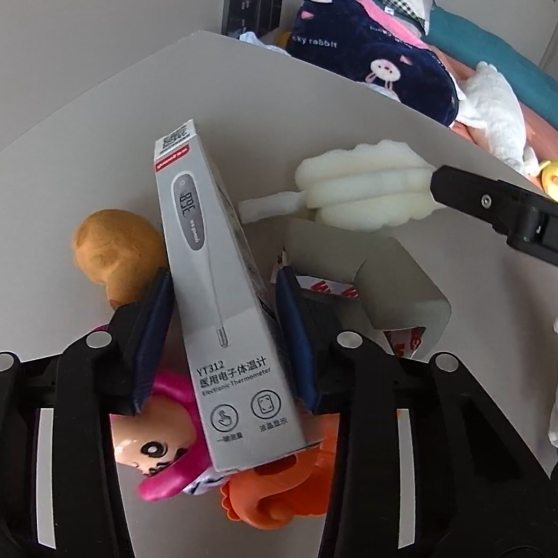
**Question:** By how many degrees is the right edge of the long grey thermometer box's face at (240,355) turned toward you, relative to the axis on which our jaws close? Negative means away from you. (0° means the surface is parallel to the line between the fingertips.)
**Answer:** 22

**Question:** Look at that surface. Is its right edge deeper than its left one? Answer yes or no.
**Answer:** no

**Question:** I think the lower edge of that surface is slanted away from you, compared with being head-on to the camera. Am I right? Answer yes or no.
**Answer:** no

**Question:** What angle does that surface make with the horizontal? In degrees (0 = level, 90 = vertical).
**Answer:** 27 degrees

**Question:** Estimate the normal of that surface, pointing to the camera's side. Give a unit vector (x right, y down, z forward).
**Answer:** [-0.24, -0.44, -0.87]

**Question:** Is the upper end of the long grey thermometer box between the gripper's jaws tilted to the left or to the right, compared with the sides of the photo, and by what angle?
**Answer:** 17 degrees left

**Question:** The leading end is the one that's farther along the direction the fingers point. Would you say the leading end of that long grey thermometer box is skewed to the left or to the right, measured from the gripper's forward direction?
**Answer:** left

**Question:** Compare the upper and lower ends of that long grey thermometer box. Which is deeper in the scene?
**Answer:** upper

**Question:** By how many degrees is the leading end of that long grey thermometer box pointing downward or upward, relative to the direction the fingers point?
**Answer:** 28 degrees up

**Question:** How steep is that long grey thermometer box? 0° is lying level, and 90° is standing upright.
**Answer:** 8 degrees

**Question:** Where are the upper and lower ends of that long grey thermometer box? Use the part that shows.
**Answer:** (171,125) and (272,462)

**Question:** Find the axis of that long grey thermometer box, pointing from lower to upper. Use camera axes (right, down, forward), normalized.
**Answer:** [-0.35, -0.80, 0.48]

